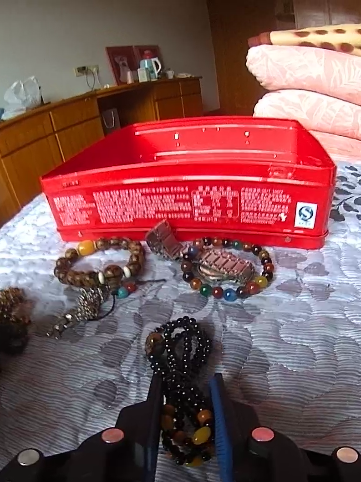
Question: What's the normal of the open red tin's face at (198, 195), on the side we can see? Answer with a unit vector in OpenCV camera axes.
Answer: [-0.23, 0.55, -0.81]

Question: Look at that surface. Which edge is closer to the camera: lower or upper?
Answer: Upper.

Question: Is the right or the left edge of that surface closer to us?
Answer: Right.

